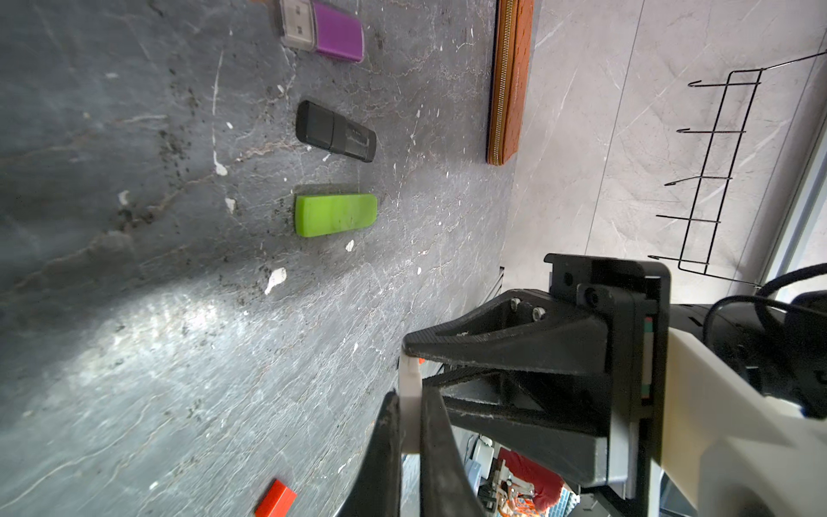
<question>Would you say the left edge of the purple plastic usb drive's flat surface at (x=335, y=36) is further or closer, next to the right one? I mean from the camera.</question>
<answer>closer</answer>
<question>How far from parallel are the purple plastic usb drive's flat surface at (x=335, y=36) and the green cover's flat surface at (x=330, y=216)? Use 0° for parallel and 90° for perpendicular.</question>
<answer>3 degrees</answer>
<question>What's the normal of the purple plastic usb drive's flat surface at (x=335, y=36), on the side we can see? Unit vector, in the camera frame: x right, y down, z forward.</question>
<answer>x=0.87, y=0.25, z=-0.42</answer>
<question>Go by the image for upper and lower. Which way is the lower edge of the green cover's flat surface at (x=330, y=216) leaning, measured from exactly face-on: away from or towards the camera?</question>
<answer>away from the camera</answer>
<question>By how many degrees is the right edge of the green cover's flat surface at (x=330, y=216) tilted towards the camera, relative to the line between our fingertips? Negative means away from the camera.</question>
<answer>-61</answer>
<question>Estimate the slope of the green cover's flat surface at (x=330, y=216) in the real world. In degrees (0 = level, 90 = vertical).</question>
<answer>1 degree</answer>
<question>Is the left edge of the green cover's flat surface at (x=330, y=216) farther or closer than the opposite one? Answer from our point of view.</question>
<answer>closer</answer>
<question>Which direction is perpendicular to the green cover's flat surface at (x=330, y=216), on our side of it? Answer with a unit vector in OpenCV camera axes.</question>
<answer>x=0.88, y=0.20, z=-0.44</answer>
